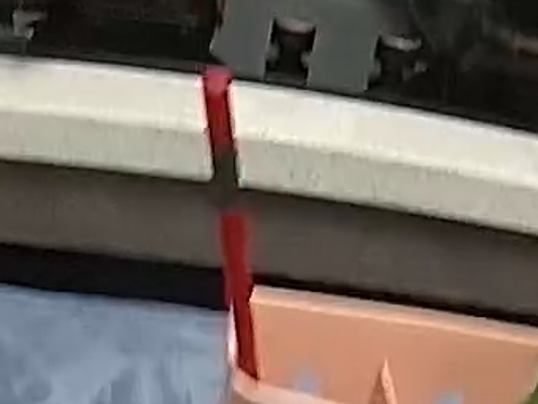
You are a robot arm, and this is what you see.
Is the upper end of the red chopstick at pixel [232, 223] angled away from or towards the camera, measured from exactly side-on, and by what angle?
towards the camera by 32°
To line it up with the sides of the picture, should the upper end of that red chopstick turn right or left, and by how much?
turn it right by 7°
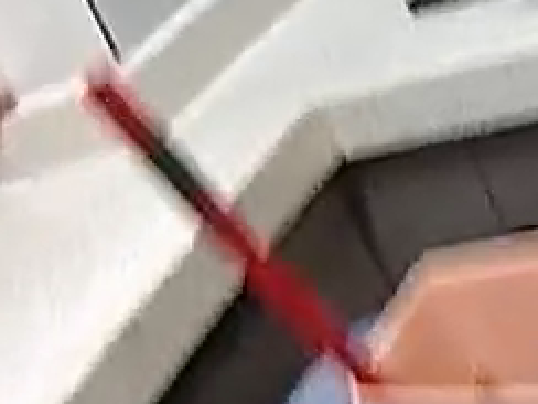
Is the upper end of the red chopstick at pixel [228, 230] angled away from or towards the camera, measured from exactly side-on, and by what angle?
towards the camera by 12°
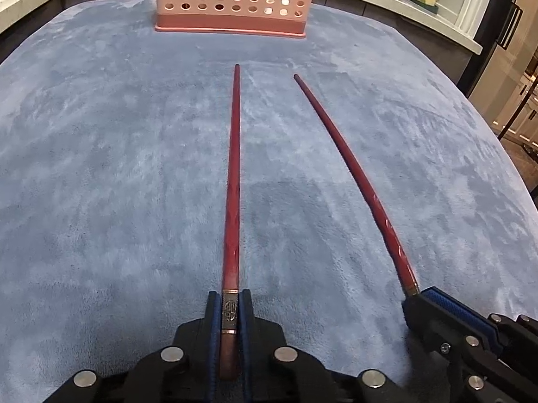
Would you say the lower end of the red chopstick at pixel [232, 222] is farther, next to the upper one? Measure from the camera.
no
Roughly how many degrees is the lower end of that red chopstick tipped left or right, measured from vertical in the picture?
left by 2°
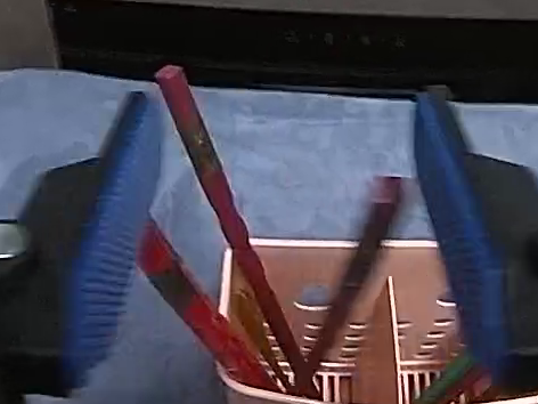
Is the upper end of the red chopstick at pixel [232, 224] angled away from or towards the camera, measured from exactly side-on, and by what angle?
towards the camera by 39°
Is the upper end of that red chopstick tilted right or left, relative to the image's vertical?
left
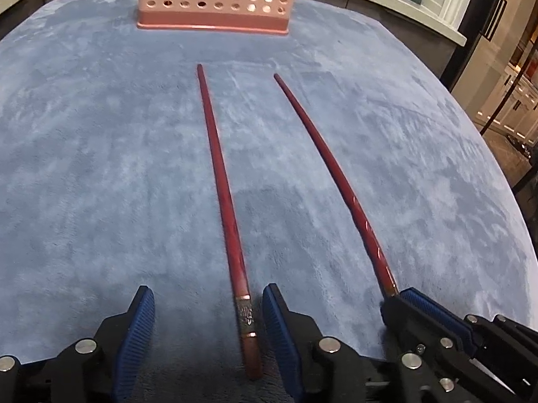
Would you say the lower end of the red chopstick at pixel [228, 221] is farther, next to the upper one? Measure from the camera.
no
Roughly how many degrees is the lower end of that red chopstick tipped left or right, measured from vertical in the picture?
right by 10°
